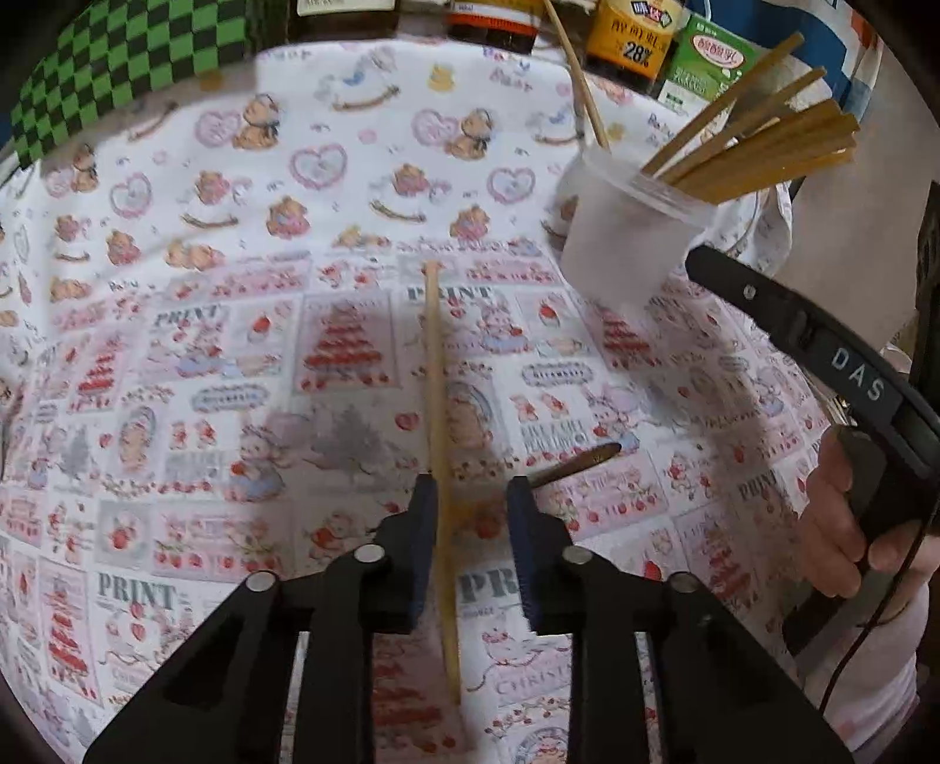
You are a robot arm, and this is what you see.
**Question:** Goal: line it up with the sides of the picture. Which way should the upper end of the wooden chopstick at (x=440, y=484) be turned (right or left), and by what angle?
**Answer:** Turn it 3° right

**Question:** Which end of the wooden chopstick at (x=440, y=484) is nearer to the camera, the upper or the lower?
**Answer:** Lower

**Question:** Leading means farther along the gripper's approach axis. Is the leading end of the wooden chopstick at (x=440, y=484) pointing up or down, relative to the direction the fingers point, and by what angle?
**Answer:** 40° up

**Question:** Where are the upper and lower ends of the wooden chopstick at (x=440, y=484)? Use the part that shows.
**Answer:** (x=433, y=260) and (x=456, y=703)

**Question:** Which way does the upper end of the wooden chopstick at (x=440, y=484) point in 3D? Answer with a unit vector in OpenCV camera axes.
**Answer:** [-0.08, -0.81, 0.58]

